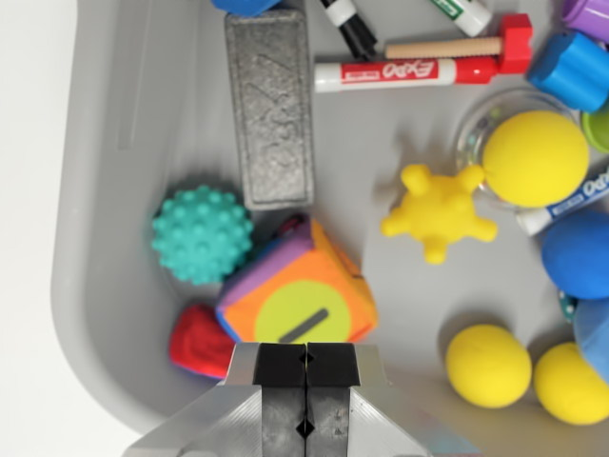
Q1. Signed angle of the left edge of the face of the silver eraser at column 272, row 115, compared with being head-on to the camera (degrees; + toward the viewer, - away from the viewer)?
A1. 2

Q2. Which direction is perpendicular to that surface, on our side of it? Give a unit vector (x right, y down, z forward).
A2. x=0.11, y=0.33, z=-0.94

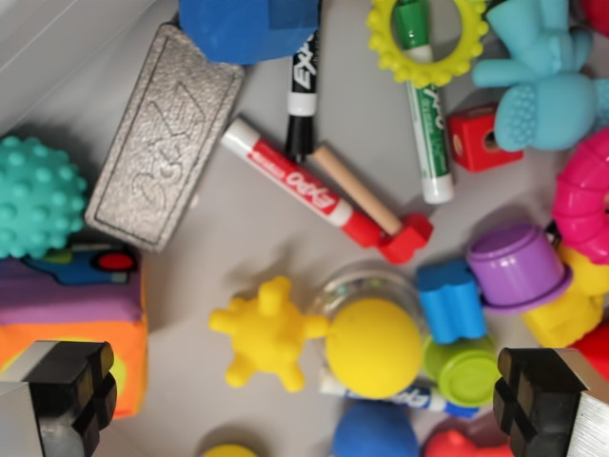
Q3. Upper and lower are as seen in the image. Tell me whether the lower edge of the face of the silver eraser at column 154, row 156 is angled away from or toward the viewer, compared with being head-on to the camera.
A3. Away from the viewer

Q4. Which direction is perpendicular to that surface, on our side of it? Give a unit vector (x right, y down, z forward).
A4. x=0.10, y=0.43, z=-0.90

